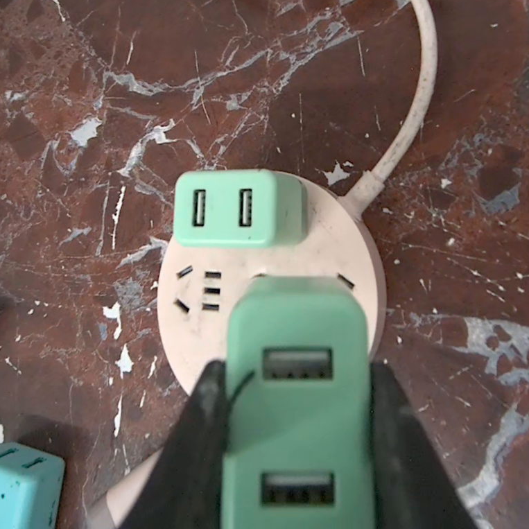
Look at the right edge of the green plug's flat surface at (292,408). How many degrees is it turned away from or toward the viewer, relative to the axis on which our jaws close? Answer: 1° toward the viewer
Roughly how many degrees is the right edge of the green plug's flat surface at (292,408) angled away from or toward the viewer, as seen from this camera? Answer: 1° toward the viewer
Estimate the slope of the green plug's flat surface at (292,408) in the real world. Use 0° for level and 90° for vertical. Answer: 16°
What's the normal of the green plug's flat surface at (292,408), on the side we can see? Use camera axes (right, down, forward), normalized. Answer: x=-0.07, y=0.05, z=-1.00
